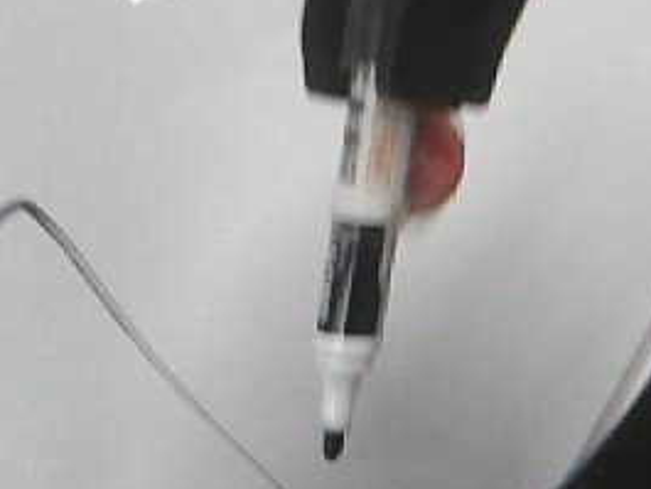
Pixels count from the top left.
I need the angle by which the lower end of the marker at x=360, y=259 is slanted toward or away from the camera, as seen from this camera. 14 degrees away from the camera
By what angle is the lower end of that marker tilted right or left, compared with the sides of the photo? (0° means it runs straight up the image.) 8 degrees left
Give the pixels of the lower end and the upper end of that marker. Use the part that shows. x=331, y=460 and x=386, y=69
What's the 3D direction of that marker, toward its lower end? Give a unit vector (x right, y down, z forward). x=-0.11, y=0.97, z=0.22
